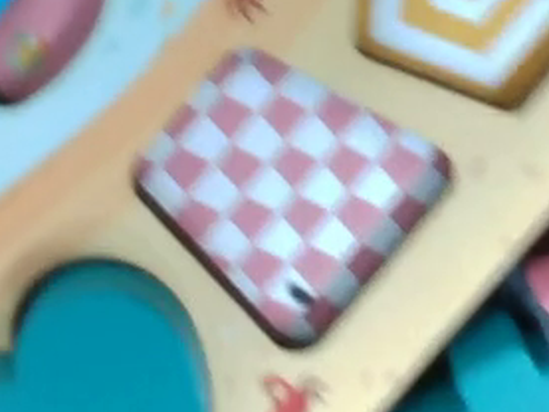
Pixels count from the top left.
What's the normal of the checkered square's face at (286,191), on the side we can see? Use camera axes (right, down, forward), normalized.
x=0.01, y=0.37, z=-0.93

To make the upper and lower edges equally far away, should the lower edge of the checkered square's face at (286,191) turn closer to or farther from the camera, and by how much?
Turn it 21° closer to the camera.

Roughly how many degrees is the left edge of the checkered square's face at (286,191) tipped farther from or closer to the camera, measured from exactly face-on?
1° closer to the camera.

